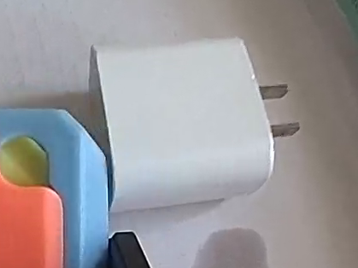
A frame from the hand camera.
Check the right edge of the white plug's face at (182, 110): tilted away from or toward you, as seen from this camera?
Away
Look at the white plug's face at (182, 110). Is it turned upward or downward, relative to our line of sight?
Up
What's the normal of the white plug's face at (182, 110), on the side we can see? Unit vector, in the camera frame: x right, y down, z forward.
(0.23, -0.39, -0.89)
